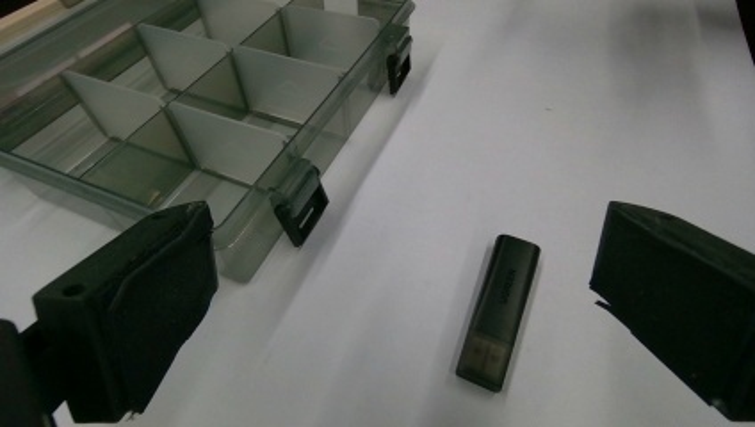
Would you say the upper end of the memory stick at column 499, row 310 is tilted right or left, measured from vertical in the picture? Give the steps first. Ends: upper column 519, row 238; lower column 478, row 385
Result: right
